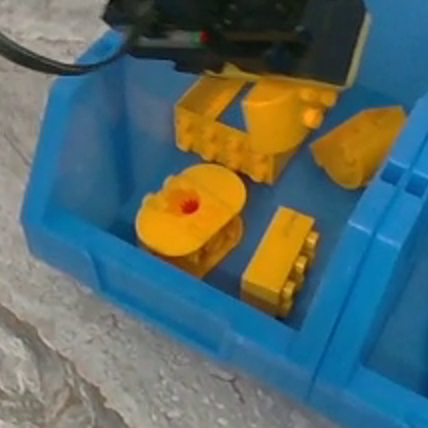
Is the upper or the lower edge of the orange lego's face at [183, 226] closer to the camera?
lower

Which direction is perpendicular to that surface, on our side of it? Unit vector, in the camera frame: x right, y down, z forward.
(0.02, -0.58, -0.81)

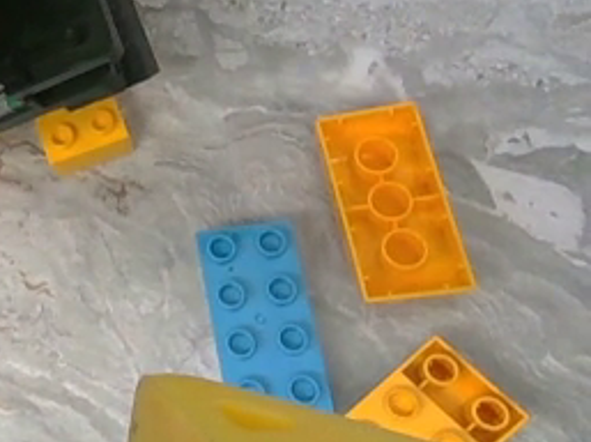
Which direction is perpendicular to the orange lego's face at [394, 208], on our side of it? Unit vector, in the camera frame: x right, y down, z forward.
(-0.03, -0.24, -0.97)

